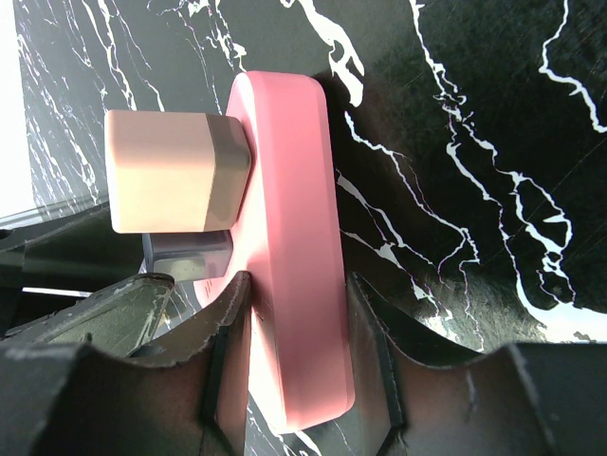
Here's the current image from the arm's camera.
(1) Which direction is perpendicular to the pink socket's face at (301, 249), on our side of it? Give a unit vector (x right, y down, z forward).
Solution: [0.24, -0.01, -0.97]
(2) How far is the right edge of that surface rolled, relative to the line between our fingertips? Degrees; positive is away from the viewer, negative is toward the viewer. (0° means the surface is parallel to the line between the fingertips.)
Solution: 15
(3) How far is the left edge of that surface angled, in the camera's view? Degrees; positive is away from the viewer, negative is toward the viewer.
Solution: -14
